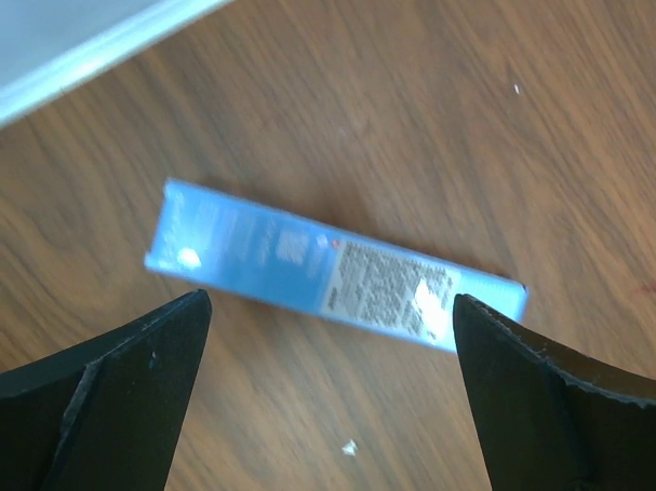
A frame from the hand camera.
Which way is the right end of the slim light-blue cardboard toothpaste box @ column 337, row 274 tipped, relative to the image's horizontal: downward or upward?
Down.
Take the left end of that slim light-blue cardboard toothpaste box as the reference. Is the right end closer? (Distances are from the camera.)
No.
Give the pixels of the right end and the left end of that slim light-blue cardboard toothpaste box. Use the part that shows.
column 520, row 325 and column 153, row 223
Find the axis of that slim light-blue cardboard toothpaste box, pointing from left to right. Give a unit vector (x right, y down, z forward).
[0.96, 0.28, 0.08]
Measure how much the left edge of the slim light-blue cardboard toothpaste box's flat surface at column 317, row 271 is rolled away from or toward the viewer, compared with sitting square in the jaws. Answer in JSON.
{"direction": "toward", "degrees": 5}
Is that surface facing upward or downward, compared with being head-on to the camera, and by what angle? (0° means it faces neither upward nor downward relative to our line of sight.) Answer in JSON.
{"direction": "down", "degrees": 10}
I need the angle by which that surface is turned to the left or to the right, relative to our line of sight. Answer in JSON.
{"direction": "right", "degrees": 2}
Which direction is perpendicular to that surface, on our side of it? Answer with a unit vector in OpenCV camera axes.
[0.05, 0.11, -0.99]
